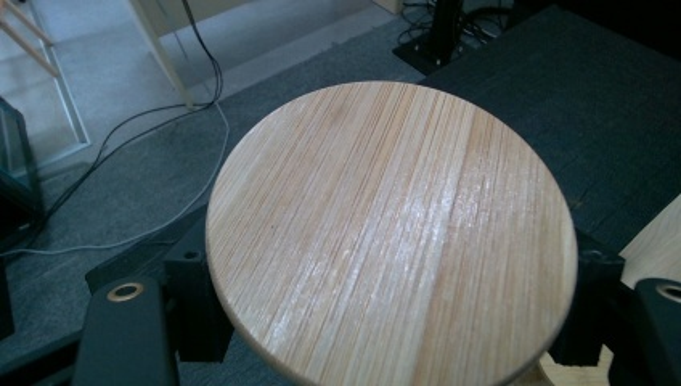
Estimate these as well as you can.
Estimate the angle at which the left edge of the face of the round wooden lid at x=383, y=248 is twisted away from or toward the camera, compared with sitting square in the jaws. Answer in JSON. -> {"direction": "none", "degrees": 0}
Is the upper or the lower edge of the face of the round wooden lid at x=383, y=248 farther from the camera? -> upper
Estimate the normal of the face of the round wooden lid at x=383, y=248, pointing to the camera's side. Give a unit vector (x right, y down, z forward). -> (0.00, -0.56, -0.83)
